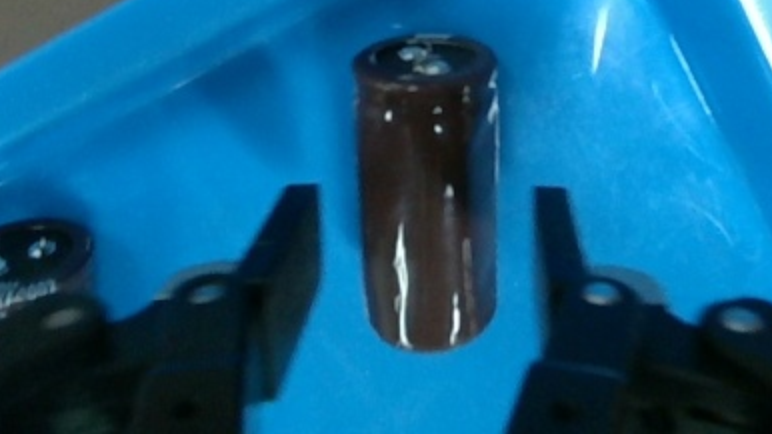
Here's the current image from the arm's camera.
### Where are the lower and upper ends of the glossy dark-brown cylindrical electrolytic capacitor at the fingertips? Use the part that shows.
[432, 349] and [421, 36]

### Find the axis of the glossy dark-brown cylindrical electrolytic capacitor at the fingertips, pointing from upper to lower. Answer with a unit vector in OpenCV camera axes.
(0.05, 0.87, 0.49)

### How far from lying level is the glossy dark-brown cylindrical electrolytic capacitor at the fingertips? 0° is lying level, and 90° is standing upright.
2 degrees.

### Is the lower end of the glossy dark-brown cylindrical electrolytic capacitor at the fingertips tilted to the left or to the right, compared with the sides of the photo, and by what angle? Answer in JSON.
{"direction": "right", "degrees": 2}

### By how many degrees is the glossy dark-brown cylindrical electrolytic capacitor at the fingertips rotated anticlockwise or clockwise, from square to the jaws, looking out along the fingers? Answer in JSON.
{"direction": "none", "degrees": 0}

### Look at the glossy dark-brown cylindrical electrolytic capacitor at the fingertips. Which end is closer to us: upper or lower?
Upper.

